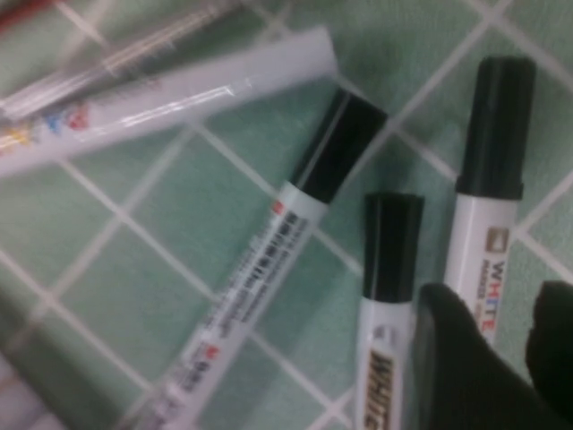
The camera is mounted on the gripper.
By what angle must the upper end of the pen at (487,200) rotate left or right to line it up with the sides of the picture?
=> Turn it left by 7°
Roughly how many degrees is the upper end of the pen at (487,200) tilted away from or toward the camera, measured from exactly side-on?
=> 0°
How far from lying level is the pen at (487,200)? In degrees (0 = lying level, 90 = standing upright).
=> 2°
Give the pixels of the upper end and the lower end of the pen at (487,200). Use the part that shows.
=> (504,56) and (470,338)
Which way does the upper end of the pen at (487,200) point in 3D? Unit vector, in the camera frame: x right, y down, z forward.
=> [0.09, -0.99, -0.07]
